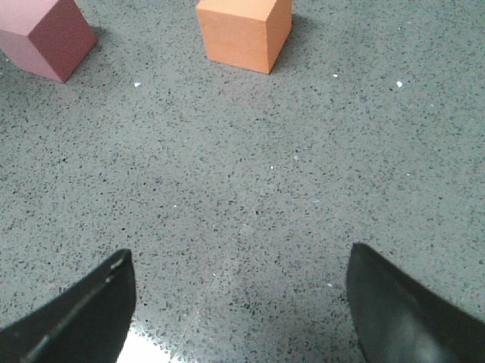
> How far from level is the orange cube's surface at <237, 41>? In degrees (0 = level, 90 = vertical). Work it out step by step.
Normal (right, down, forward): [-0.37, 0.85, -0.37]
Up: [-0.10, -0.43, -0.90]
Result: 90°.
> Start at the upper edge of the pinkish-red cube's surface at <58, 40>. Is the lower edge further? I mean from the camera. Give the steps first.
Normal (right, down, forward): [0.90, 0.34, -0.28]
Result: Yes.
